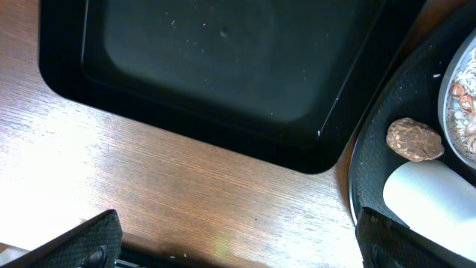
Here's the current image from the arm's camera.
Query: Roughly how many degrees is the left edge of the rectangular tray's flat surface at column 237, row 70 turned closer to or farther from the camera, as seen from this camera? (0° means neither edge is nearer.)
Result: Farther from the camera by 2 degrees.
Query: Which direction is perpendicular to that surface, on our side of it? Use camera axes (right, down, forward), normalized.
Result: (-0.04, 0.36, -0.93)
